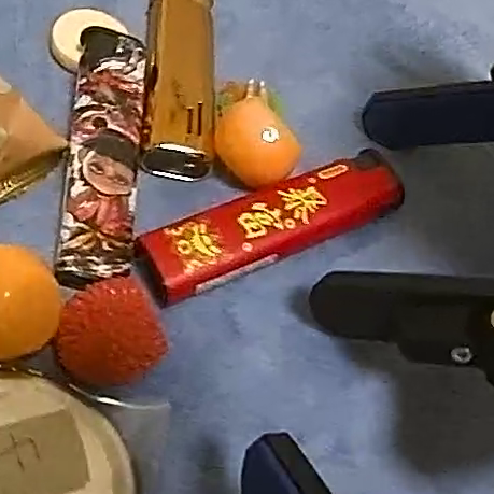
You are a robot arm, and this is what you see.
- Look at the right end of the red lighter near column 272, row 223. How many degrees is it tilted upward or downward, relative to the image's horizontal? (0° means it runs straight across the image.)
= 22 degrees up
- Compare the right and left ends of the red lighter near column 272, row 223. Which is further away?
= Right
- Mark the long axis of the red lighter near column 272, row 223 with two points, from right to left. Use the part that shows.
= column 396, row 172 and column 146, row 273
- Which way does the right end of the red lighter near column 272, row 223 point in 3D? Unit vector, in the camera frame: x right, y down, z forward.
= x=0.83, y=-0.33, z=0.45
